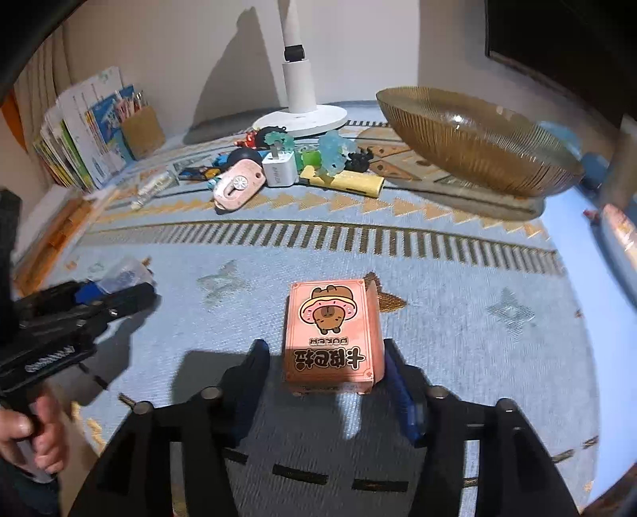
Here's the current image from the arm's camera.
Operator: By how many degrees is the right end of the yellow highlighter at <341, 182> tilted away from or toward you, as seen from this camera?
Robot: Toward me by 21 degrees
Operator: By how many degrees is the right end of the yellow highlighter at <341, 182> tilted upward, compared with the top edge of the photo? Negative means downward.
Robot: -7
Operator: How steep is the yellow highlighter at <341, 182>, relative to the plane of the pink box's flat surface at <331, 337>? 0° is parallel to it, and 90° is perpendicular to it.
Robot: 5 degrees
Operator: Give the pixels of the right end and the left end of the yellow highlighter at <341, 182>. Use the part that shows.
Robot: <382, 188> and <299, 178>
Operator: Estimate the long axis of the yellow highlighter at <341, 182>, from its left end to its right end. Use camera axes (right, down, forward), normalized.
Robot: (0.90, 0.22, -0.38)
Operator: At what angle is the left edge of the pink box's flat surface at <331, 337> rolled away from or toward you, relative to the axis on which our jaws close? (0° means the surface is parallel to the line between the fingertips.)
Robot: Away from me by 4 degrees
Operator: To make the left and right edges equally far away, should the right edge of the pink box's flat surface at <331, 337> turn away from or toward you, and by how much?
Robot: Turn it away from me by 2 degrees
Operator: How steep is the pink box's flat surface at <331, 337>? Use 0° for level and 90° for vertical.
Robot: 2 degrees
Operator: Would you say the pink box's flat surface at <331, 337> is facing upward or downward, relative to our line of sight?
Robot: Upward
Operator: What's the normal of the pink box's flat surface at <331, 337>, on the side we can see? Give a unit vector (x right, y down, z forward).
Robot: (-0.08, -0.63, -0.77)
